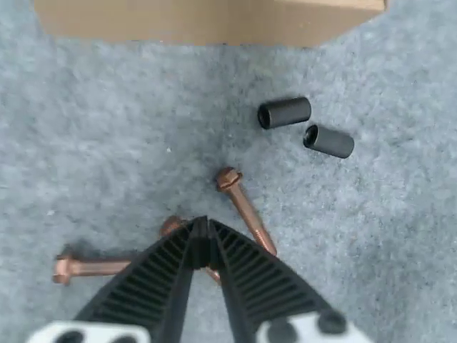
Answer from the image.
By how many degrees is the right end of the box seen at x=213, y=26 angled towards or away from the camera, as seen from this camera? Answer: 8 degrees away
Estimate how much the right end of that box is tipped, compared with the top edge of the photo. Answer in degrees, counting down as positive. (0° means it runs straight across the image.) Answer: 1
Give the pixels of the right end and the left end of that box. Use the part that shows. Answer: x=382, y=28 and x=38, y=24
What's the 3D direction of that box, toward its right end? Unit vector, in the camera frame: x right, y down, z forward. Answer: (0.99, -0.05, 0.15)
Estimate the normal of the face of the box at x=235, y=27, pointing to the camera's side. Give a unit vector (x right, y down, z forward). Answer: (0.04, 1.00, 0.07)
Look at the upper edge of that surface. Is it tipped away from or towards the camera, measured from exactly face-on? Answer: Towards
